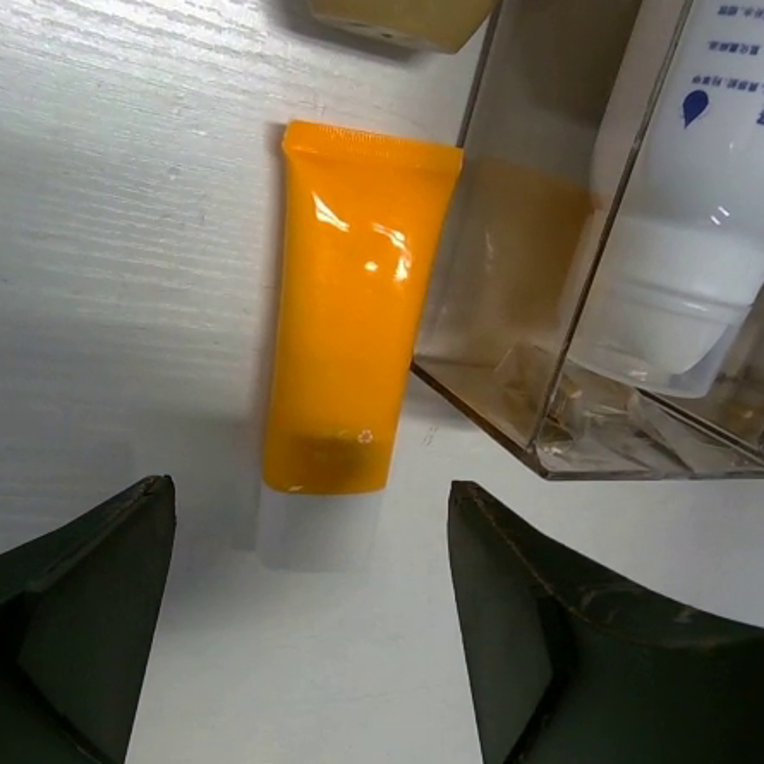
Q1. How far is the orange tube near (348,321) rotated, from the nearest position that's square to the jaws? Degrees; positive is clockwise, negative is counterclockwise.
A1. 10

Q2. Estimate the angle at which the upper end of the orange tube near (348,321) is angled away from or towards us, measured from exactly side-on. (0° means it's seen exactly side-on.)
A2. 9 degrees towards

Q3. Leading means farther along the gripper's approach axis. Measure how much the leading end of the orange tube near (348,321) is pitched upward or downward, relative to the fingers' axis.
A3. 56 degrees up

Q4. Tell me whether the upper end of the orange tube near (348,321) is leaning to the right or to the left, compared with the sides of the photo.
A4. right

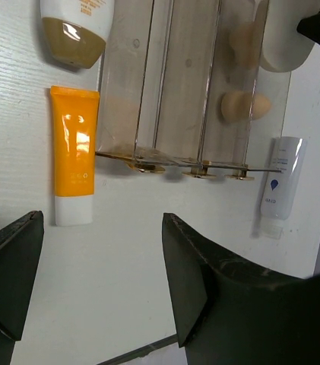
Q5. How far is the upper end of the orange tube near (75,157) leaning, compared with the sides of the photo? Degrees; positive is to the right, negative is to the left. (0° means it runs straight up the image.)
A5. 1

